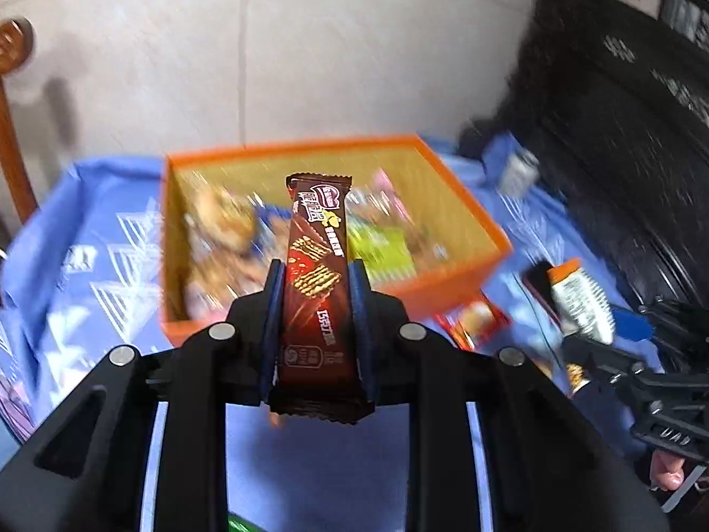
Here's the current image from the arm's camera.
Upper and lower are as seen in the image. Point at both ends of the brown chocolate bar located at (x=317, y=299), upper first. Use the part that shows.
(x=317, y=173) and (x=318, y=424)
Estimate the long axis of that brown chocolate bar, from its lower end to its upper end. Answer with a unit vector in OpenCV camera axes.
[-0.09, -0.73, 0.68]
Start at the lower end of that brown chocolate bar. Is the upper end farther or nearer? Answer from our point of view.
Farther
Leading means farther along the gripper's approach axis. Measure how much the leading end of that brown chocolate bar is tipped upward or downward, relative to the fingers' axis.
Upward by 18 degrees
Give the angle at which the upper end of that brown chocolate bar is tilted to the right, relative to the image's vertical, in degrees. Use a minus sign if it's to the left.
0
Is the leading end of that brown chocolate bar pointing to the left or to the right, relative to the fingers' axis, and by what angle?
To the right by 1 degree
